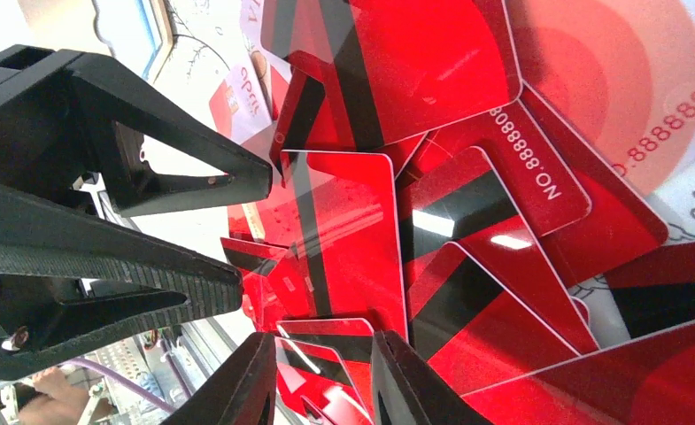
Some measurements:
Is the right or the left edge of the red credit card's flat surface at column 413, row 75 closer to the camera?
right
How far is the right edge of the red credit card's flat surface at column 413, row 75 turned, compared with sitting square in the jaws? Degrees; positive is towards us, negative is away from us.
48
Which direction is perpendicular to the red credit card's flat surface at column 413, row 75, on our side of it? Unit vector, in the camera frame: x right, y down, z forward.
[-0.72, 0.24, -0.65]
